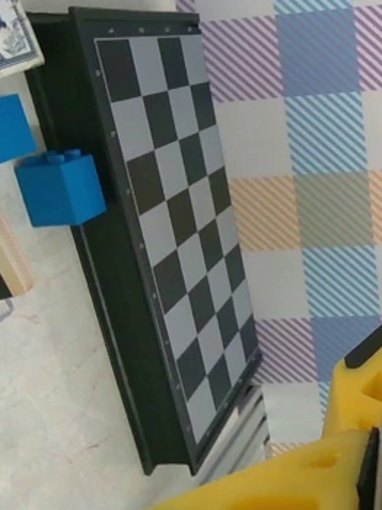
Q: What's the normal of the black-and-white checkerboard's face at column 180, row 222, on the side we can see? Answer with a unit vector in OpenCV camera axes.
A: (0.89, -0.04, -0.45)
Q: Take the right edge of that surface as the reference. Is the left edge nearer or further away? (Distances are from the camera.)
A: Nearer
